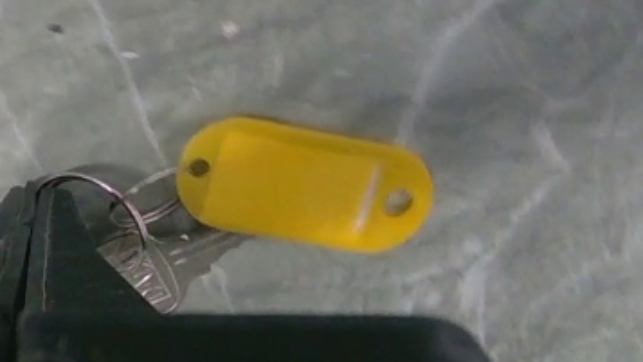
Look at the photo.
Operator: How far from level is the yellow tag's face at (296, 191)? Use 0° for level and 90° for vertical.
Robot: 10 degrees
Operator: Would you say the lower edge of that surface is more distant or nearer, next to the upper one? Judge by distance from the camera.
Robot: more distant
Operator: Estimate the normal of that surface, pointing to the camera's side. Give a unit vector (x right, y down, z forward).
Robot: x=0.16, y=0.34, z=-0.93
